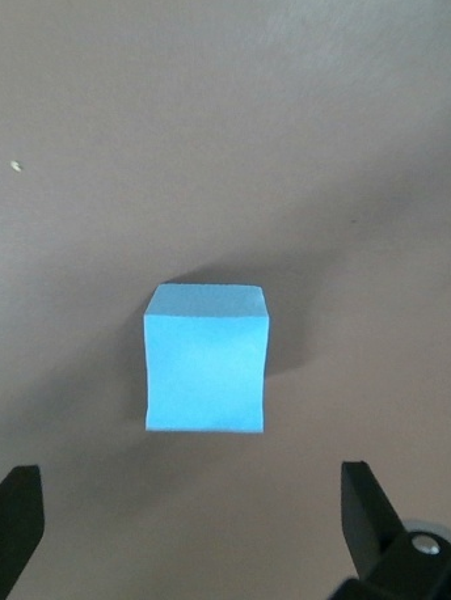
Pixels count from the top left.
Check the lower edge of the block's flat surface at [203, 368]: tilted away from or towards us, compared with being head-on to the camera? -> Away
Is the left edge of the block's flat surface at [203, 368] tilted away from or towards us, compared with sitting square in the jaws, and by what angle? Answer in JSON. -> {"direction": "away", "degrees": 3}
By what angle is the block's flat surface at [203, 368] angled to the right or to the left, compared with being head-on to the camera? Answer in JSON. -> {"direction": "left", "degrees": 5}
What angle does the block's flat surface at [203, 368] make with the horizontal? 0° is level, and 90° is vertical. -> 3°
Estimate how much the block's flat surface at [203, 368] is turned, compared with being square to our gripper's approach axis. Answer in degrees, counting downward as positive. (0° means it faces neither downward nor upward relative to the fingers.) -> 7
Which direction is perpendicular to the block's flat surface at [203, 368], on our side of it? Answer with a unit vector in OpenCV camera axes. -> (-0.04, 0.26, -0.97)
